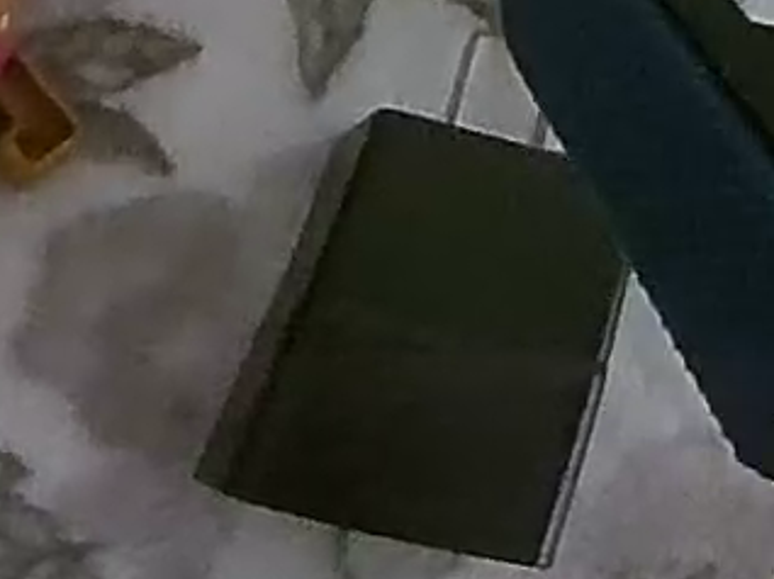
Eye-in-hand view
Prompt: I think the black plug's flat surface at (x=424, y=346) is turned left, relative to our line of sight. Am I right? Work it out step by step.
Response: Normal (right, down, forward): x=0.21, y=-0.06, z=-0.98
Result: no

